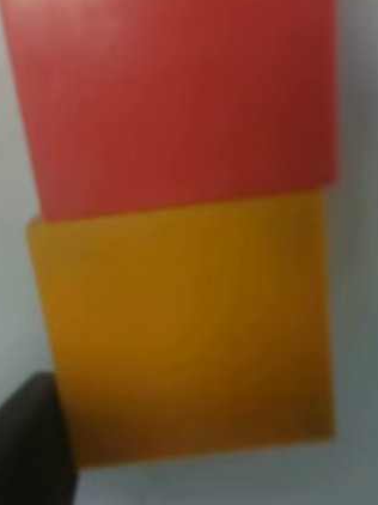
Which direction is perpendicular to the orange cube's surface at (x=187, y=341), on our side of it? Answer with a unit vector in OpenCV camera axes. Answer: x=-0.03, y=0.37, z=-0.93
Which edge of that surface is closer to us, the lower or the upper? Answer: Upper
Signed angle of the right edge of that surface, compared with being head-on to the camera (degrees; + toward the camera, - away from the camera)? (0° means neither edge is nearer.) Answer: 2
